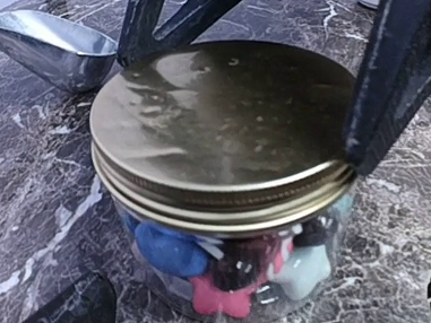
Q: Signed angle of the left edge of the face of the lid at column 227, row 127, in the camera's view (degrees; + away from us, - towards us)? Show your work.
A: Normal (right, down, forward): x=-0.10, y=-0.74, z=-0.67
Result: 7
